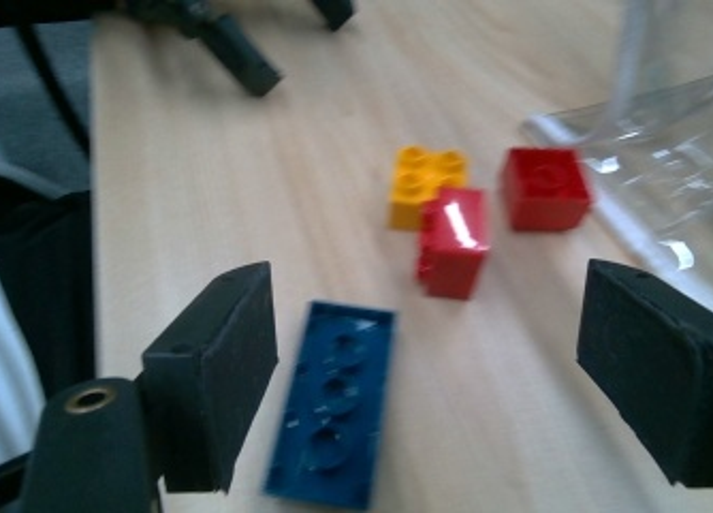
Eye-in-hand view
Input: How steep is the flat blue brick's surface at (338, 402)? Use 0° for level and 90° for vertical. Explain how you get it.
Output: Normal (right, down, forward): x=-0.02, y=-0.62, z=-0.79
Up: x=-0.01, y=-0.57, z=-0.82
Result: 3°
